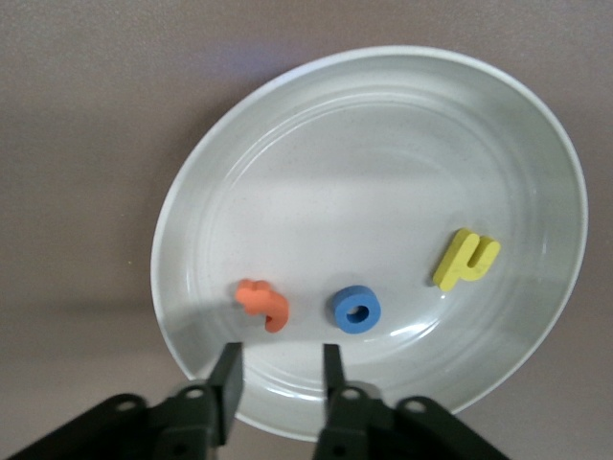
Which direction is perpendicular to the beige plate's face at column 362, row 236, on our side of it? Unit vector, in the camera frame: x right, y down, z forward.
x=0.11, y=0.38, z=-0.92
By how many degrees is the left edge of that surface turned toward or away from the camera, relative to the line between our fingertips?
toward by 6°
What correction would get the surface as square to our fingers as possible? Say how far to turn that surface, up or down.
turn it up by 16°
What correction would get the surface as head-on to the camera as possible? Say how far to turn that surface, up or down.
turn it up by 24°
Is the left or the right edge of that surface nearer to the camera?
left
